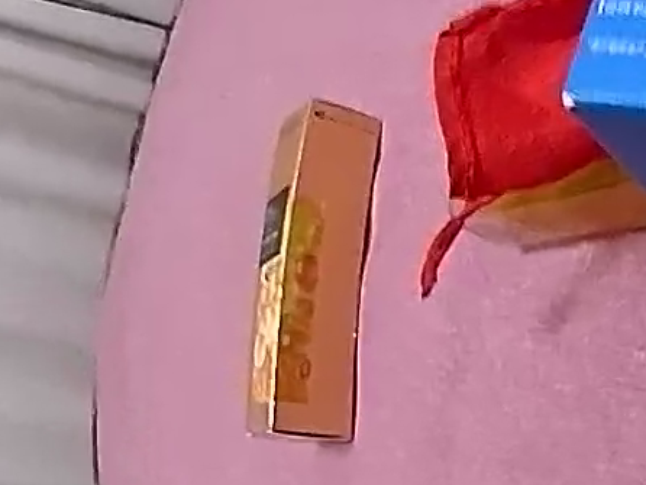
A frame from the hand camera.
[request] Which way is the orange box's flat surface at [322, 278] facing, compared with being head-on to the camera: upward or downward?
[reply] up
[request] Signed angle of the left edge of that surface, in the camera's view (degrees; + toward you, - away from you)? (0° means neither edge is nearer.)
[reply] 22
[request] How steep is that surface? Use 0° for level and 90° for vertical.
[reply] 89°
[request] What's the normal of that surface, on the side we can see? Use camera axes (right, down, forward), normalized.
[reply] x=0.38, y=-0.18, z=-0.91
